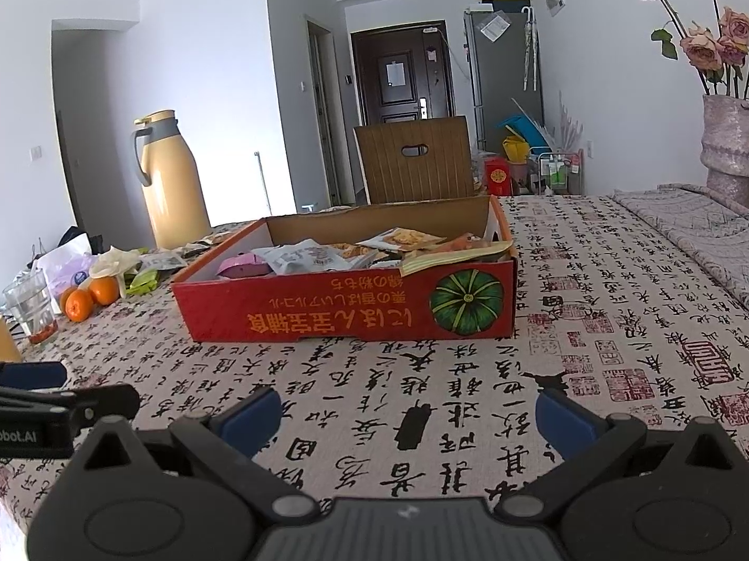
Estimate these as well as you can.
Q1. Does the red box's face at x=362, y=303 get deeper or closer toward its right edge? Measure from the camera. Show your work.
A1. Normal (right, down, forward): x=-0.19, y=0.46, z=-0.86
Result: closer

